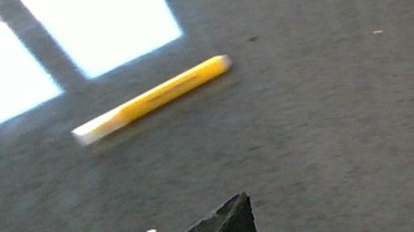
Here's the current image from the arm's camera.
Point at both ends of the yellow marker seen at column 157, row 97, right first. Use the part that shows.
column 230, row 59 and column 76, row 139
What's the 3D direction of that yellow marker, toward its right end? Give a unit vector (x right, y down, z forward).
[0.86, -0.51, 0.07]
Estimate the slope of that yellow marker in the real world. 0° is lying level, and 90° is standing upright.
0 degrees
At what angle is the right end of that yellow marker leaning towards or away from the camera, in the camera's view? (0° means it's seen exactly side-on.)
1 degree away
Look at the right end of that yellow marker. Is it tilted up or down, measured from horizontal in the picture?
up
